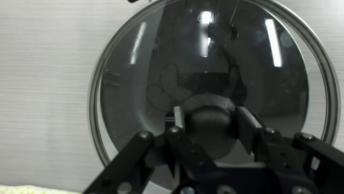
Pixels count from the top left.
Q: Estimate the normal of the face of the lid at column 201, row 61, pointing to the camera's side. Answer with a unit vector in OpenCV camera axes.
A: x=-0.10, y=0.15, z=-0.98
